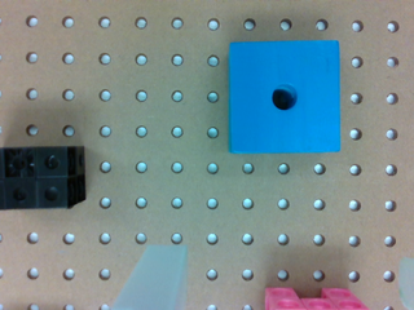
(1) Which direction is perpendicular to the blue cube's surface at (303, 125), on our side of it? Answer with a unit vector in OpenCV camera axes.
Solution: (0.01, 0.01, -1.00)
